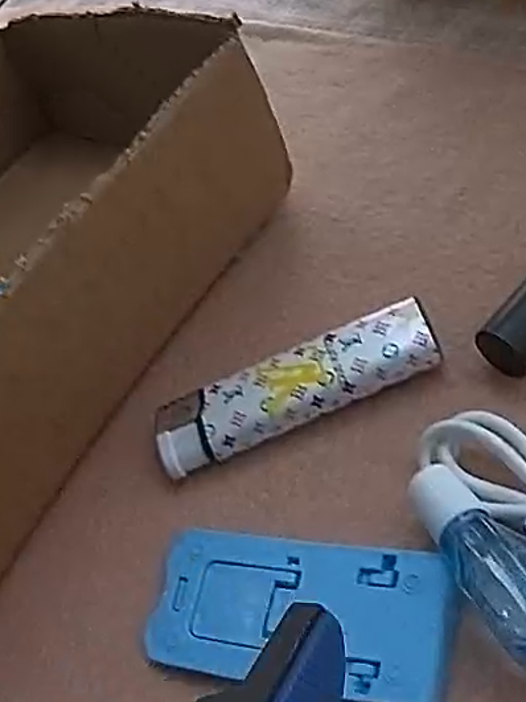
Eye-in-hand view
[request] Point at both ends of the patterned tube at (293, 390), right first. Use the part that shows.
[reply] (432, 330) and (156, 452)
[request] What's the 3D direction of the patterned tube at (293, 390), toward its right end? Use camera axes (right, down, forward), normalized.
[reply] x=0.91, y=-0.39, z=-0.15
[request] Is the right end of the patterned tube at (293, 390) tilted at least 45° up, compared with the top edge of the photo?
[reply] no
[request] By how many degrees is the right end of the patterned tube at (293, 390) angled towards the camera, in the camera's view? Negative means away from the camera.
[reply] 8
